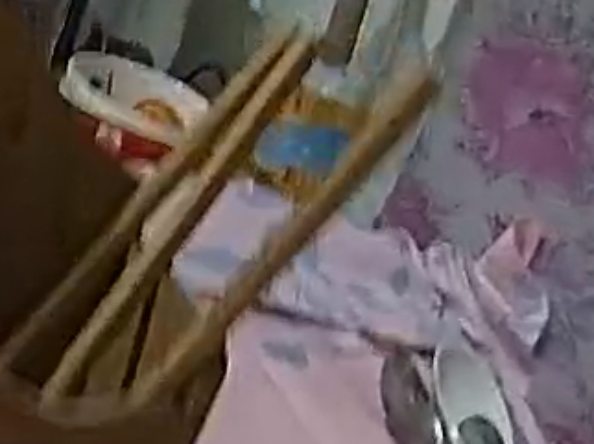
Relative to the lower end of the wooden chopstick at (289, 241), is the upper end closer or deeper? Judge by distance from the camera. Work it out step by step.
Ends: upper (431, 74); lower (140, 409)
Axis, lower to upper (right, down, forward): x=0.64, y=-0.72, z=-0.26
Result: Closer.
